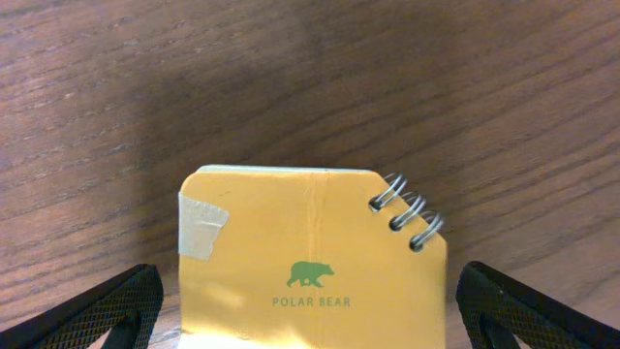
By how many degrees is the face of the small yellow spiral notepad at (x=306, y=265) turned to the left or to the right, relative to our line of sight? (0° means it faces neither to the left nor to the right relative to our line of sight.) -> 0 deg.
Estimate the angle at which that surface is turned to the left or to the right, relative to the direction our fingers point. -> 0 deg.
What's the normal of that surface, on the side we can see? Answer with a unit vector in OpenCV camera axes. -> [0.01, -0.04, -1.00]
